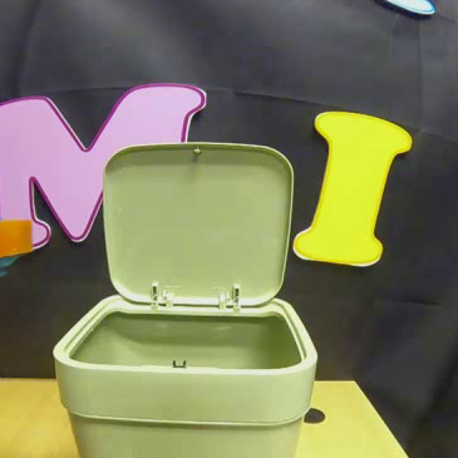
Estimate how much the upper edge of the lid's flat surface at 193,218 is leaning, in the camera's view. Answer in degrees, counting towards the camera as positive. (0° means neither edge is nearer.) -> 9
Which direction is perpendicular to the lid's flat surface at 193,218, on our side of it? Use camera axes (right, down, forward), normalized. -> [0.00, 0.19, -0.98]
